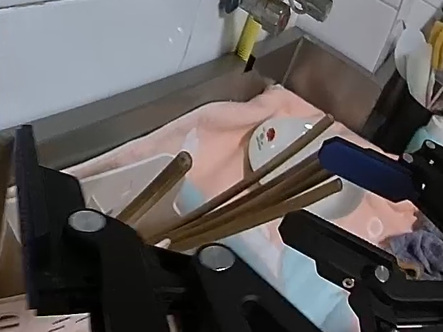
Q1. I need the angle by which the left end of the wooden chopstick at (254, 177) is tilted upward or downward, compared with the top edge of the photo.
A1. Downward by 34°

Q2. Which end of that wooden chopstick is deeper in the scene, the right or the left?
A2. The left end

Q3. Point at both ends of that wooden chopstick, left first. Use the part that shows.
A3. (170, 229) and (333, 118)

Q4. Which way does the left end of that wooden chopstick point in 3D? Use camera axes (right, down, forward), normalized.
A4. (-0.78, 0.50, 0.37)

